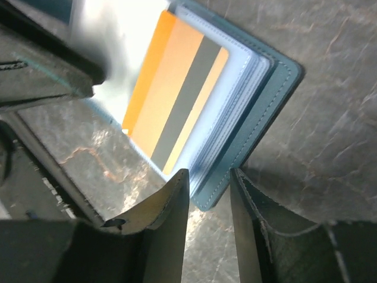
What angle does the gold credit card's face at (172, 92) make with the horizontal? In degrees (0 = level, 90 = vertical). 2°.
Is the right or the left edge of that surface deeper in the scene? Left.
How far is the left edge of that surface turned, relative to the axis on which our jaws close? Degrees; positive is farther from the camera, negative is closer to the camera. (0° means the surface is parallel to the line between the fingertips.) 33
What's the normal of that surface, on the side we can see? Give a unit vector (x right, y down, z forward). [-0.62, 0.16, -0.77]
